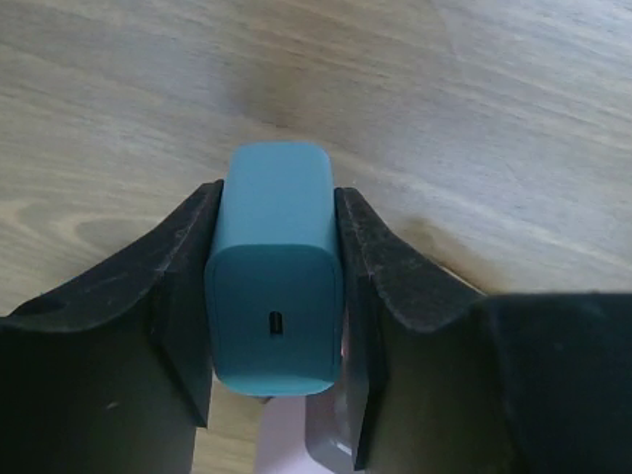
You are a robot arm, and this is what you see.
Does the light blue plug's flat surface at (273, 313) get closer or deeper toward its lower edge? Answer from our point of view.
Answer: deeper
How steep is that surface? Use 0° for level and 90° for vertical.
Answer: 6 degrees
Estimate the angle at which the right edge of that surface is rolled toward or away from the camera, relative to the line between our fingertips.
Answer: 0 degrees
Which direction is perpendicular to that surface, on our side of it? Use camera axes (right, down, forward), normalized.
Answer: x=0.01, y=0.48, z=-0.88
